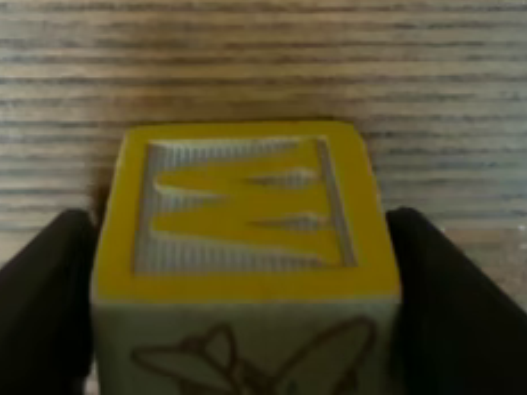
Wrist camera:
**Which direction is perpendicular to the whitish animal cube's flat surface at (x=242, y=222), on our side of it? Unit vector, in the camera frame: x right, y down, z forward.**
[0.01, -0.70, -0.71]

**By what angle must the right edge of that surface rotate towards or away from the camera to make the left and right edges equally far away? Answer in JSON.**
{"turn": "none", "degrees": 0}

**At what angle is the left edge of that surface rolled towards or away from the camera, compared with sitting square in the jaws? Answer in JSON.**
{"direction": "away", "degrees": 1}

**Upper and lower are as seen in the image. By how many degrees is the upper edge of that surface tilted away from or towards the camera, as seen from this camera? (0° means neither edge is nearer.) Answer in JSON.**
{"direction": "away", "degrees": 43}

